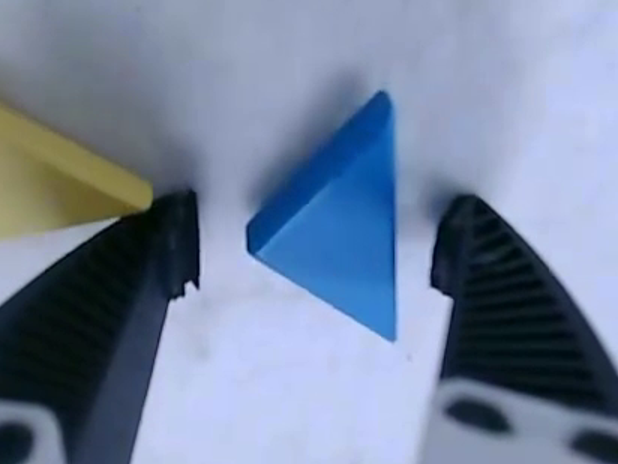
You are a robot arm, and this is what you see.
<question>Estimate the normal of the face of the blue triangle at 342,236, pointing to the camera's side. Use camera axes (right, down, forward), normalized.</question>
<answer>x=0.14, y=0.60, z=-0.79</answer>
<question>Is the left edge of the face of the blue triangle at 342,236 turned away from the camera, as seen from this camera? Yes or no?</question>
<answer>no</answer>
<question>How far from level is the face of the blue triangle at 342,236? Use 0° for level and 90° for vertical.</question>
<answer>2 deg</answer>
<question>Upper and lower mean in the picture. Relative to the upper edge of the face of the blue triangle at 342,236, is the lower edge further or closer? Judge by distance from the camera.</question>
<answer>further</answer>
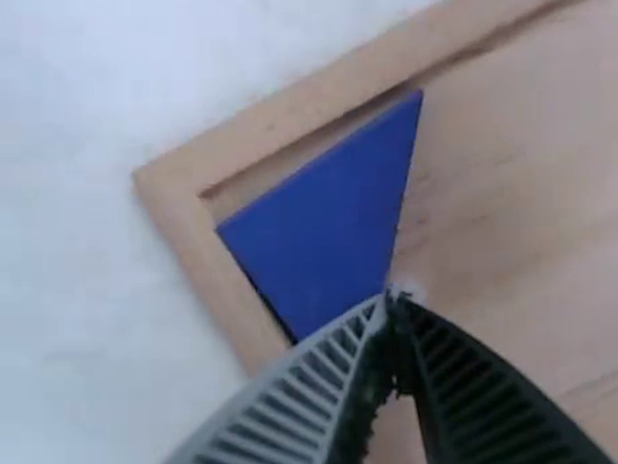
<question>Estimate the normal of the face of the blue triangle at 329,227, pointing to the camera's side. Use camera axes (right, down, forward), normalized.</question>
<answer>x=-0.19, y=0.12, z=-0.97</answer>
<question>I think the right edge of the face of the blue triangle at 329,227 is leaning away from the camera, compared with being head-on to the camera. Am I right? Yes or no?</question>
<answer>no</answer>
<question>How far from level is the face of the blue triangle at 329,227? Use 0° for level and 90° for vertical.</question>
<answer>3 deg</answer>
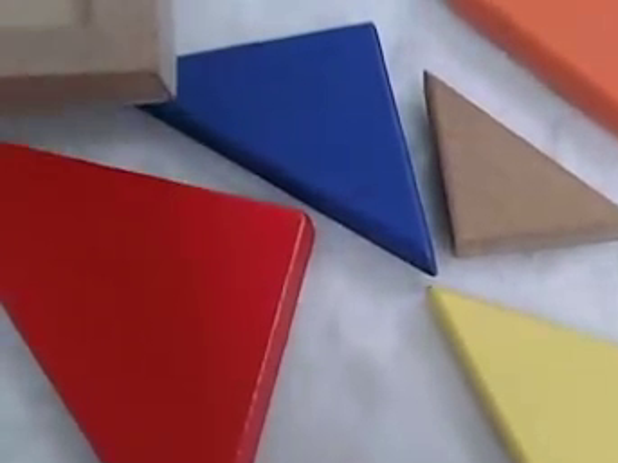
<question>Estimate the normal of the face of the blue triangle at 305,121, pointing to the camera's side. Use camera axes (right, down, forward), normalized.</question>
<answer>x=-0.15, y=-0.28, z=-0.95</answer>
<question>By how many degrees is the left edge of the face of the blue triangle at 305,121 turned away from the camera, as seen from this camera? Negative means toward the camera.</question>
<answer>9</answer>
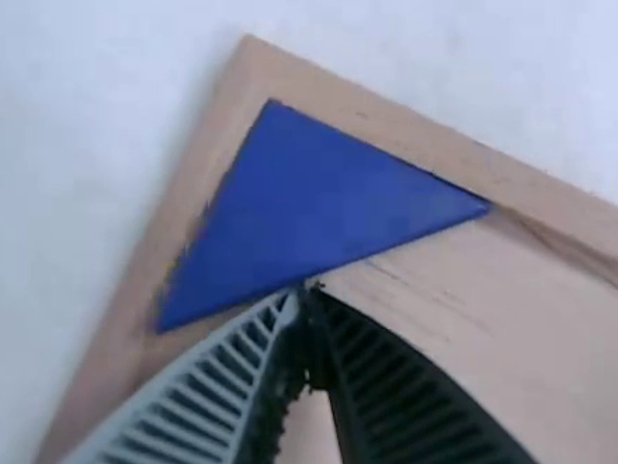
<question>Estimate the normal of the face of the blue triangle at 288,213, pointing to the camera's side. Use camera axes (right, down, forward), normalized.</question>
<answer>x=-0.01, y=-0.07, z=-1.00</answer>
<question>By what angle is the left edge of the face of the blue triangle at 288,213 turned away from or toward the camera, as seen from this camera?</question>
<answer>away from the camera by 3 deg</answer>
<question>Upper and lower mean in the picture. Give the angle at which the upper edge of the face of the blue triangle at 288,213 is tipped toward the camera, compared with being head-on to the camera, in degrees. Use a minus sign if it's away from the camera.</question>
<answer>-5</answer>
